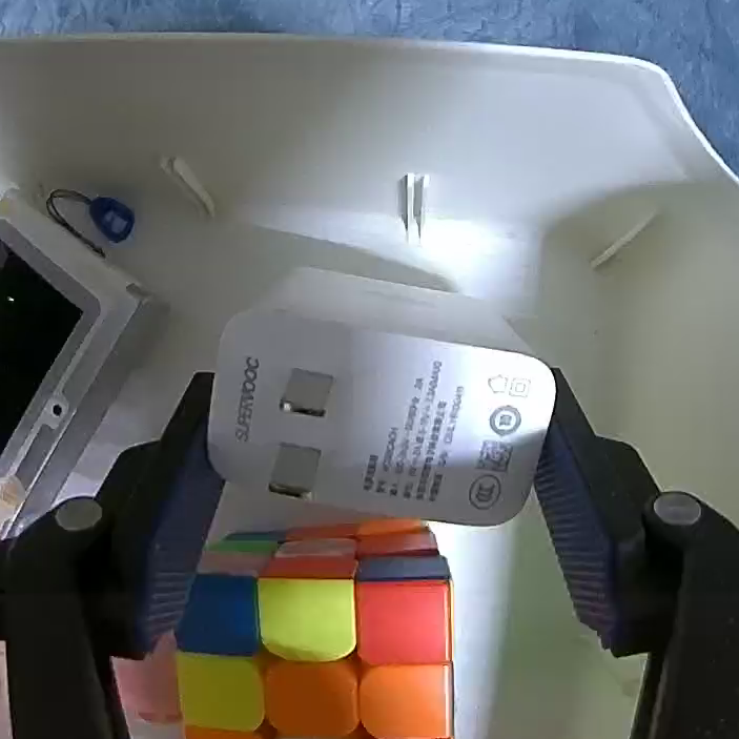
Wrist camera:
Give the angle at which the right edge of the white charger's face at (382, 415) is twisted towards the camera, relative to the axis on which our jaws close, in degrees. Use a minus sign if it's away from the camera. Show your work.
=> Normal (right, down, forward): [-0.02, 0.28, -0.96]
Line between the fingertips: [1.00, 0.00, -0.01]
Result: 0
